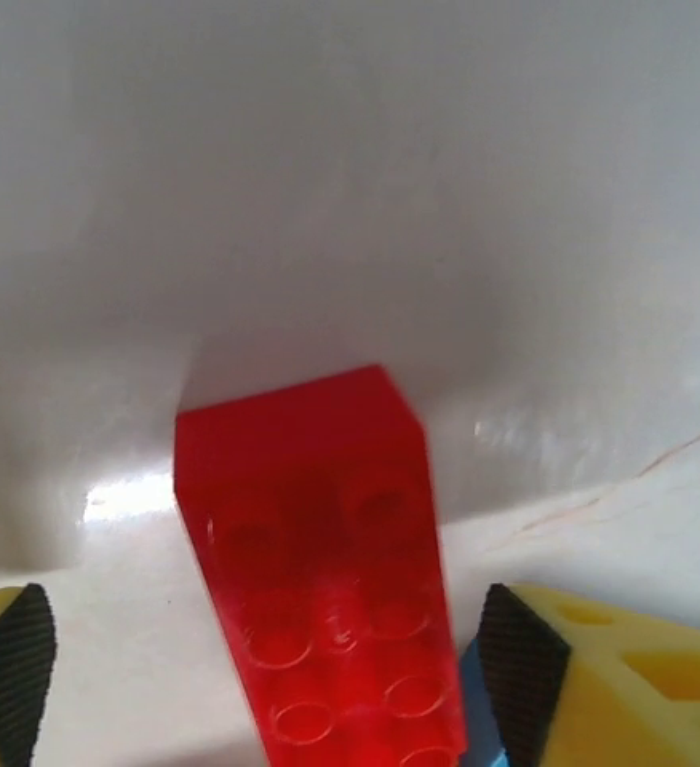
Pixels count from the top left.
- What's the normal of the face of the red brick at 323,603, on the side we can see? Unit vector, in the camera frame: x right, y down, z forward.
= (0.25, 0.38, -0.89)
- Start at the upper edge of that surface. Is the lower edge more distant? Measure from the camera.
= Yes
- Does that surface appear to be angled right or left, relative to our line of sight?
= Right
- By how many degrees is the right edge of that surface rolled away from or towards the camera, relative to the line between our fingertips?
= 7 degrees away from the camera
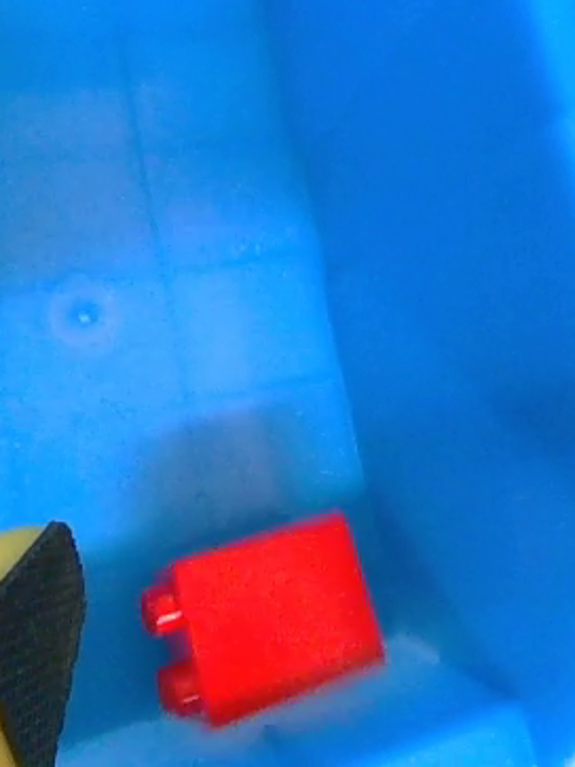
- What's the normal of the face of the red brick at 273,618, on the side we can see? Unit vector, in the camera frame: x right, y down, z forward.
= (0.26, -0.15, -0.95)
